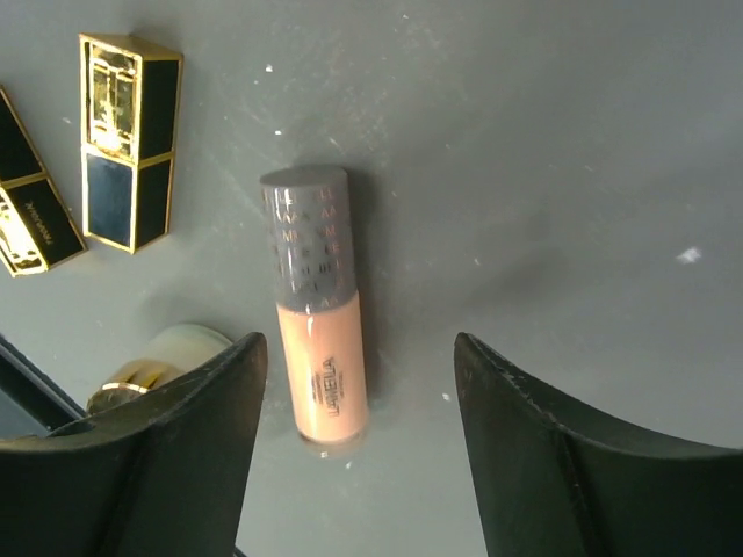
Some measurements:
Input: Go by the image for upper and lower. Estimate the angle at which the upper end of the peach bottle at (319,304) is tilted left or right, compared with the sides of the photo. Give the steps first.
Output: Ends: upper (304,166); lower (335,444)
Result: 7 degrees left
